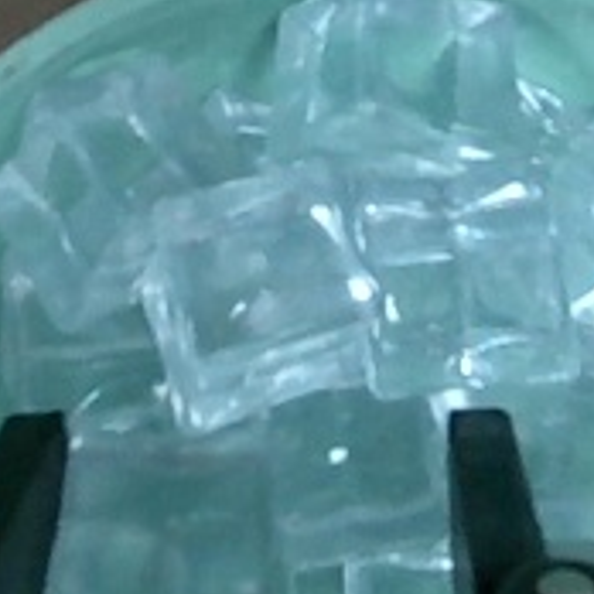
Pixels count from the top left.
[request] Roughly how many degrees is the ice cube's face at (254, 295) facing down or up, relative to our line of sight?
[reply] 15 deg down
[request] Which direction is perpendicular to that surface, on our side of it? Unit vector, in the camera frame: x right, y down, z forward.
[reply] (-0.02, 0.25, -0.97)
